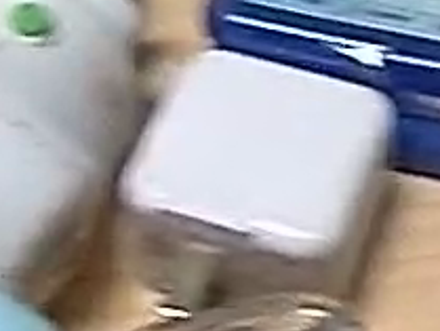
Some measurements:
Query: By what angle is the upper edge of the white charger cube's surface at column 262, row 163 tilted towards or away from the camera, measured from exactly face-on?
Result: away by 39°
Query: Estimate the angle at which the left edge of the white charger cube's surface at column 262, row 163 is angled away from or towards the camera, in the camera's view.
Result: 0°
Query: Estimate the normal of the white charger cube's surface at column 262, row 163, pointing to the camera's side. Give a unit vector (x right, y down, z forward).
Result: x=-0.02, y=-0.63, z=-0.78
